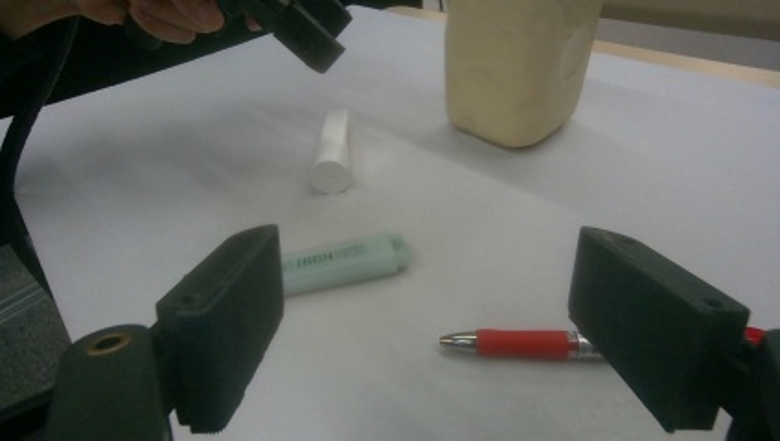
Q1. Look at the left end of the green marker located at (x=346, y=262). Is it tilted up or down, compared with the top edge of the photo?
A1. Down.

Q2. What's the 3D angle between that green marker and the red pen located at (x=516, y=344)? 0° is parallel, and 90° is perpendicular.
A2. 16°.

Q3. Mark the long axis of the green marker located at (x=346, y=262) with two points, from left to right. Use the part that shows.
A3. (x=280, y=274) and (x=410, y=251)

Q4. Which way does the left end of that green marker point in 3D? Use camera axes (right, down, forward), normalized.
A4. x=-0.98, y=0.17, z=-0.08

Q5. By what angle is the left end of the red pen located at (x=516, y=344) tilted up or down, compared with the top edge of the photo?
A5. Up by 2°.

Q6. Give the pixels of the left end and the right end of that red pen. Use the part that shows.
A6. (x=440, y=340) and (x=599, y=347)

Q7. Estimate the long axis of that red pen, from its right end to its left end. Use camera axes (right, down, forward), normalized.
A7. x=-0.99, y=0.00, z=0.14

